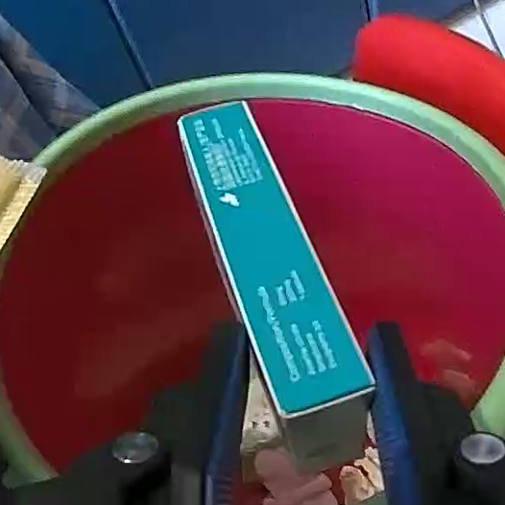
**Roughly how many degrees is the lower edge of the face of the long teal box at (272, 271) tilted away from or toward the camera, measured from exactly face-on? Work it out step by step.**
Normal (right, down, forward): (-0.10, -0.57, -0.82)
Result: 33° toward

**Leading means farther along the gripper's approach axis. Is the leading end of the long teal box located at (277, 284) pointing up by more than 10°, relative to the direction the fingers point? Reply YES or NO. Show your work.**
Ends: upper (209, 105); lower (349, 461)
Axis, lower to upper (right, down, forward): (-0.29, -0.78, 0.56)
Fingers: (0.08, -0.36, 0.93)
Result: YES

